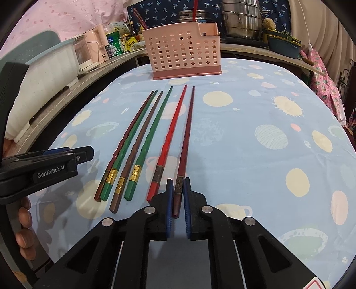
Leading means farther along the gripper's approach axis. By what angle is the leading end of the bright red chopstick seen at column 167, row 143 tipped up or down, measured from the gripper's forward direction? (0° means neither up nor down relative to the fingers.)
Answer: up by 35 deg
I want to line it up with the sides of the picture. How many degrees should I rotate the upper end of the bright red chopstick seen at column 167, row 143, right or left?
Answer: turn it left by 17 deg
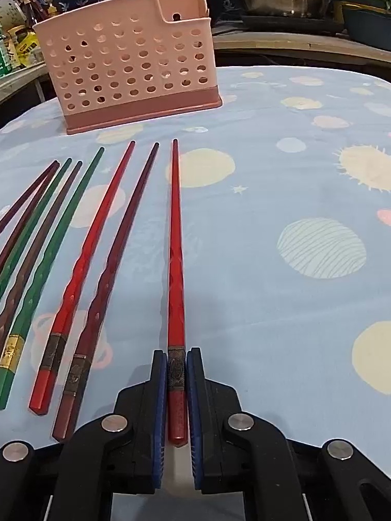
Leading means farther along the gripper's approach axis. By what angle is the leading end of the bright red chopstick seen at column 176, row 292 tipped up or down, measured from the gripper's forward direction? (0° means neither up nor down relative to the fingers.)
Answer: up by 33 deg
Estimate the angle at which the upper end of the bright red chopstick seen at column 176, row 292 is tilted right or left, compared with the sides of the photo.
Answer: 0 deg
